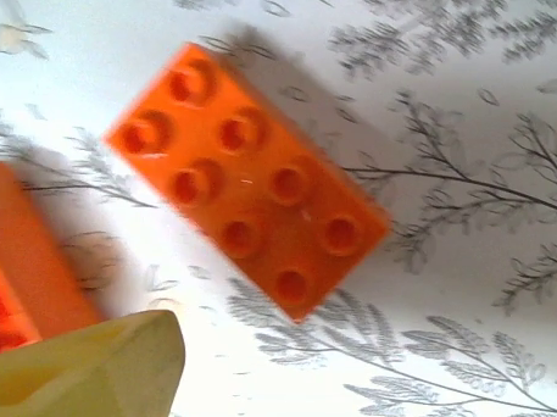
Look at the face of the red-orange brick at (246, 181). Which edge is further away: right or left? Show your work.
Normal (right, down, forward): x=-0.25, y=0.11, z=-0.96
Result: the left edge
